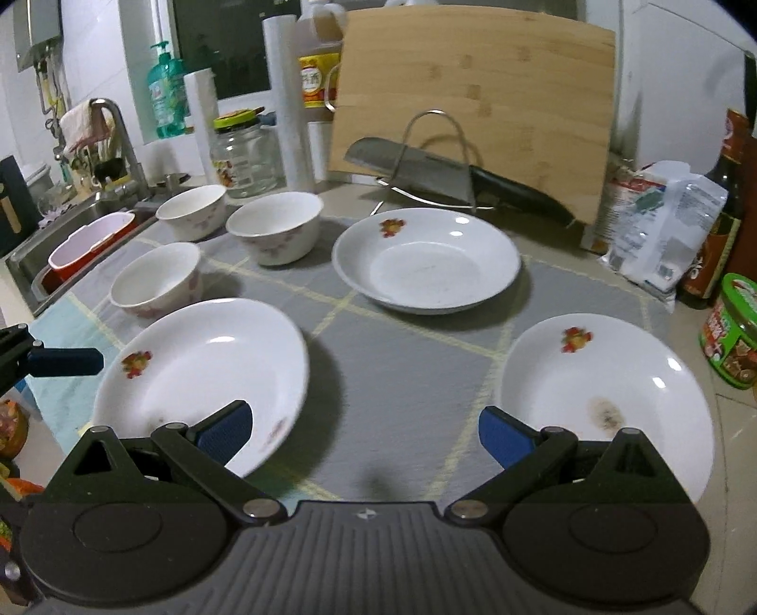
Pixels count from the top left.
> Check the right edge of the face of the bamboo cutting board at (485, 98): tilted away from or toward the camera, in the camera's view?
toward
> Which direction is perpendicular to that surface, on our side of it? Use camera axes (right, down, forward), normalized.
(-0.44, 0.31, -0.84)
